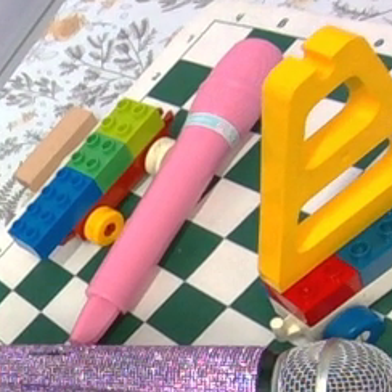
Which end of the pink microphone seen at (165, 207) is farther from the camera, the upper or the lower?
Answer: The upper end.
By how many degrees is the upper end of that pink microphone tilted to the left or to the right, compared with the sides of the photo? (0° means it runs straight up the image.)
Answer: To the right by 32 degrees.
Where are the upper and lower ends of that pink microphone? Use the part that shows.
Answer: (268, 42) and (79, 345)
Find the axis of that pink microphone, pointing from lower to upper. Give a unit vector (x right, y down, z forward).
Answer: [0.45, -0.81, 0.37]
